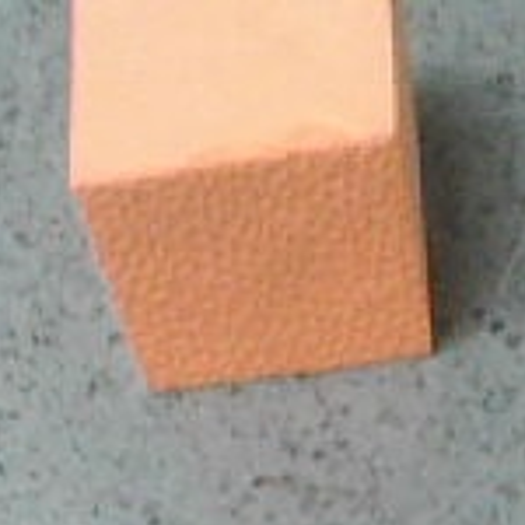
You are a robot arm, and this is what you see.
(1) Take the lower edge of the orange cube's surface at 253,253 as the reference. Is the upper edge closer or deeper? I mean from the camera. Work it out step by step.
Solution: Normal (right, down, forward): x=0.01, y=0.73, z=-0.68
Result: closer
